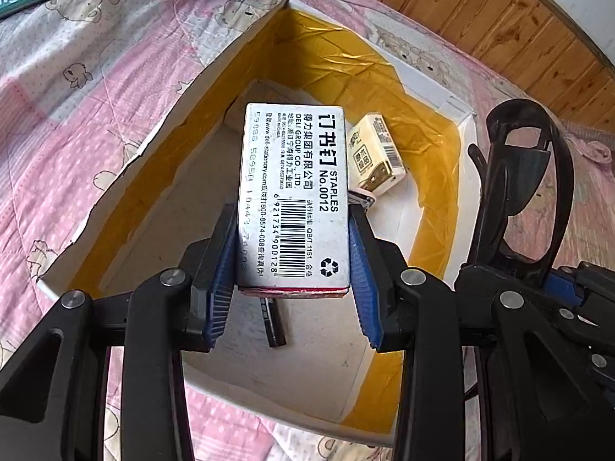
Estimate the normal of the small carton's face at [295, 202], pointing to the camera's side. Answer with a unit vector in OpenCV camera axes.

[0.06, -0.18, -0.98]

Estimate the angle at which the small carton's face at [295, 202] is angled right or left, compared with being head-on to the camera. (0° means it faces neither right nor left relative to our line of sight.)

Right by 1°.

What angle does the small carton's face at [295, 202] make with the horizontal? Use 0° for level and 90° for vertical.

21°.

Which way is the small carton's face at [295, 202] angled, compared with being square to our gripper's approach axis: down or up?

Up.

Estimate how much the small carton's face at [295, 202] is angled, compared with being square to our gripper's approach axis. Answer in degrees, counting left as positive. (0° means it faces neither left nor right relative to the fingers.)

0

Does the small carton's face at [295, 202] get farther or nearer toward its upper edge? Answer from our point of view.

Farther.

